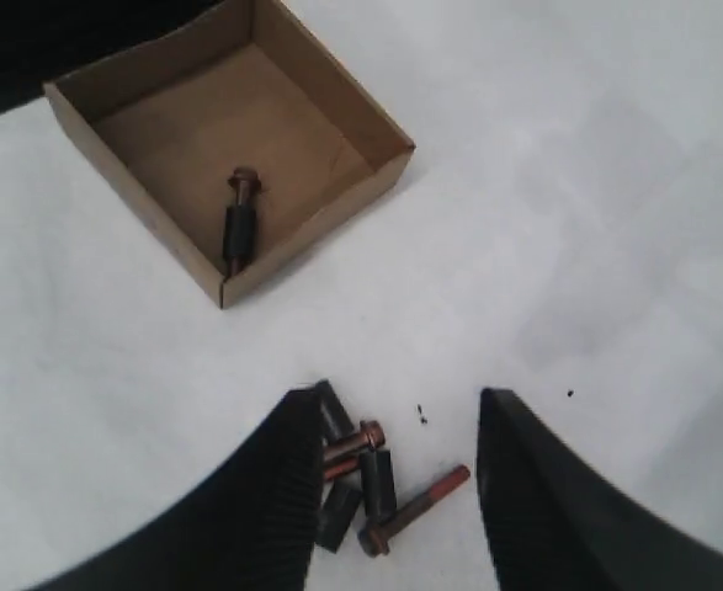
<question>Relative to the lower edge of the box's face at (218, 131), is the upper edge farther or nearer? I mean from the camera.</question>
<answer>Farther</answer>
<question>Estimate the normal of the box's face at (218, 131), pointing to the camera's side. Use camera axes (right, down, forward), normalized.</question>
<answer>[0.21, -0.30, -0.93]</answer>
